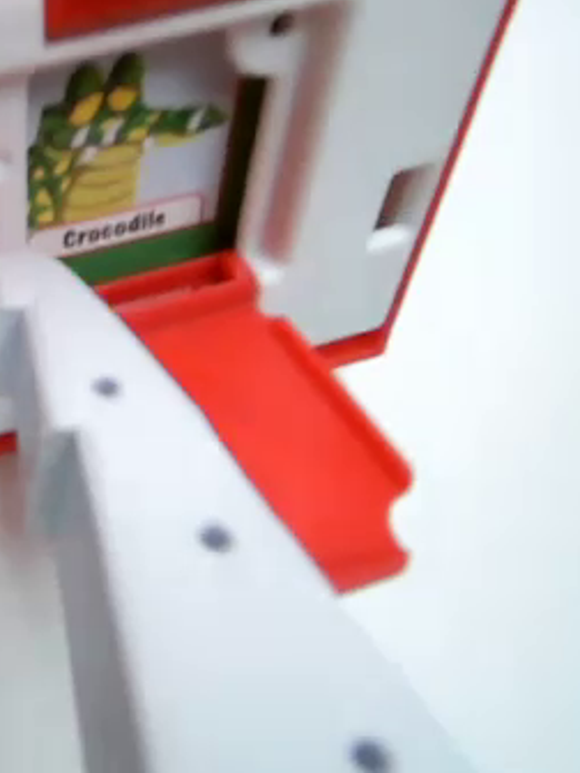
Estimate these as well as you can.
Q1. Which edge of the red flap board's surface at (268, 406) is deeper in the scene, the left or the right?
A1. the right edge

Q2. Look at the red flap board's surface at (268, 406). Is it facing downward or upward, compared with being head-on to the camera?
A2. upward

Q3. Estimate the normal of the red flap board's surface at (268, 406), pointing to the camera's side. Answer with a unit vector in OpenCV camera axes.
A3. x=0.17, y=-0.58, z=-0.79

